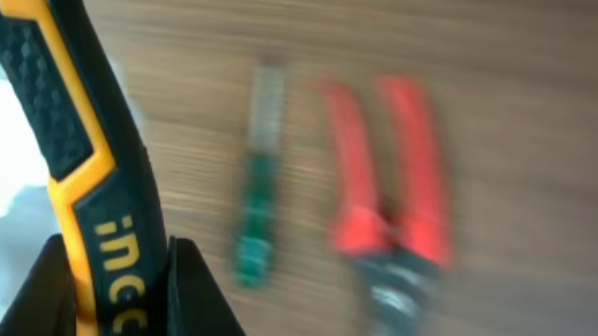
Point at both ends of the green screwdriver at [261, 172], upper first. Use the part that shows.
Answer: [269, 64] and [253, 287]
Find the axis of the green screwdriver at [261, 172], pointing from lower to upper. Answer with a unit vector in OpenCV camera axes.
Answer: (0.08, -0.99, 0.06)
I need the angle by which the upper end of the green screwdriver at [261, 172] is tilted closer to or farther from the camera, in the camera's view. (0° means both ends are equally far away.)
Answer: Farther by 3°.
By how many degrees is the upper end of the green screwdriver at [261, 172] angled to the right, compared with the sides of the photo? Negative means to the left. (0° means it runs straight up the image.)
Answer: 4
